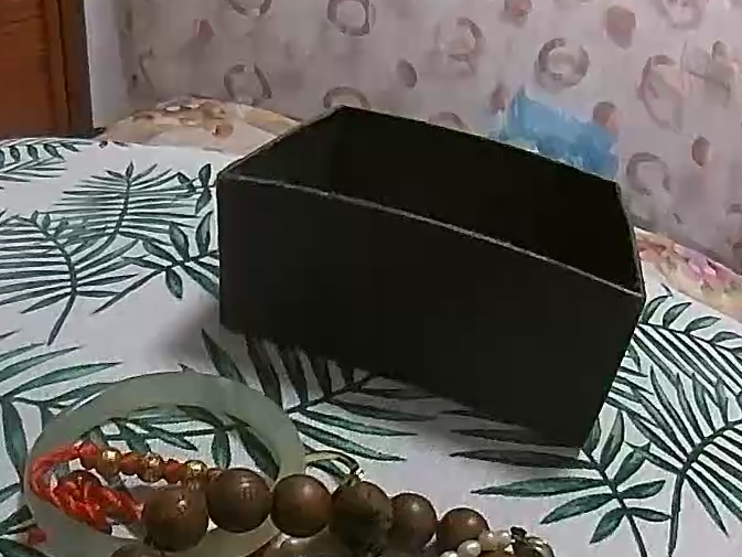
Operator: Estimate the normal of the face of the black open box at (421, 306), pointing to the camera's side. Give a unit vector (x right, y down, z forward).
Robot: [-0.27, 0.41, -0.87]
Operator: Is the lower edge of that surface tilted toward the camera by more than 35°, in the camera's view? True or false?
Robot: False
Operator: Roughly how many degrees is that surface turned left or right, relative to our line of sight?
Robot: 14° left
